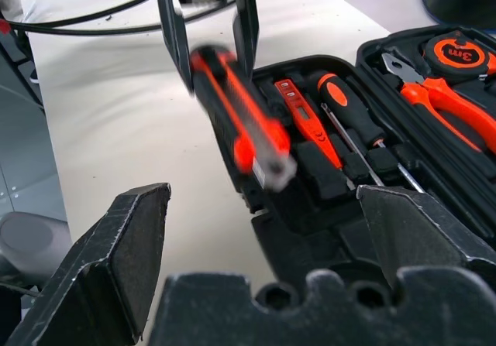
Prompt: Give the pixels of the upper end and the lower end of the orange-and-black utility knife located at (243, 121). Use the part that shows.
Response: (198, 48) and (284, 188)

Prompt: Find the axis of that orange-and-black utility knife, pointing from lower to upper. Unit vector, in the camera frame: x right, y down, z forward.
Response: (-0.38, -0.71, 0.60)

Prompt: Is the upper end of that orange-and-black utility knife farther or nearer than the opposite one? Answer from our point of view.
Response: Farther

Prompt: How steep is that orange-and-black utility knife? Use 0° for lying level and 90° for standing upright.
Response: 3°

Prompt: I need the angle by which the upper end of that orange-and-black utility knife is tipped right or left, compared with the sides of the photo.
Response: 31° left

